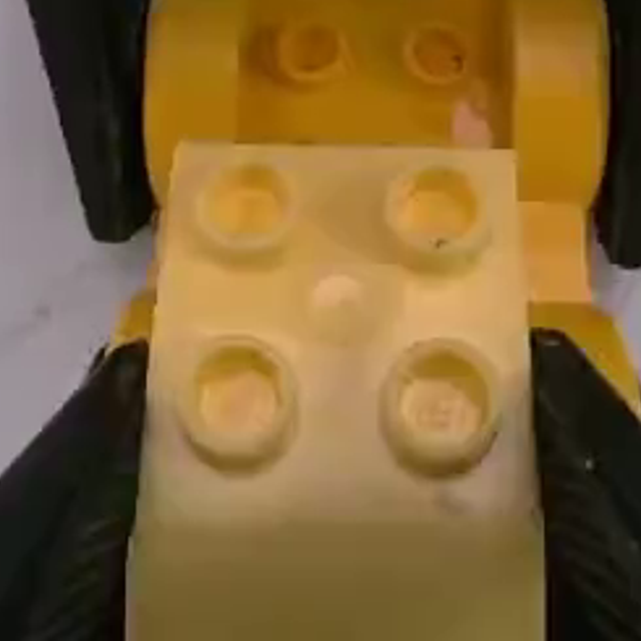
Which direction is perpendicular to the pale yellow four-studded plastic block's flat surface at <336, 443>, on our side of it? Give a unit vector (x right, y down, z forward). (-0.06, -0.24, -0.97)
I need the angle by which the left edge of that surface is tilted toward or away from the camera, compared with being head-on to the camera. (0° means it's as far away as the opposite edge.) 2 deg away from the camera
